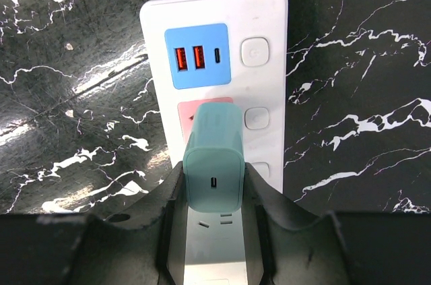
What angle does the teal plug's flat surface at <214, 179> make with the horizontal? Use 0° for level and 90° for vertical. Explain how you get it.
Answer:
Normal (right, down, forward): (-0.06, 0.53, -0.84)
Up: (0.03, 0.52, -0.85)
Result: 5°.
